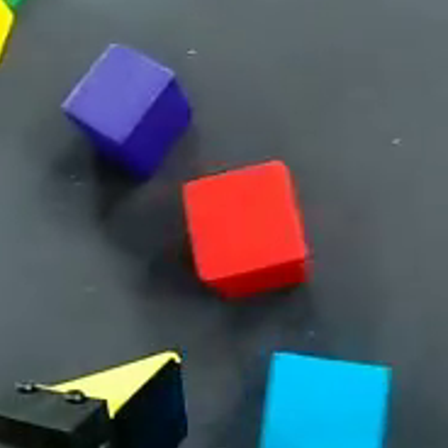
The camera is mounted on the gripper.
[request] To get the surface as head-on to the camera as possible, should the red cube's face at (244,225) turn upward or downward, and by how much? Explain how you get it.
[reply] Normal (right, down, forward): (-0.18, -0.28, -0.94)
Result: Turn it down by 17 deg
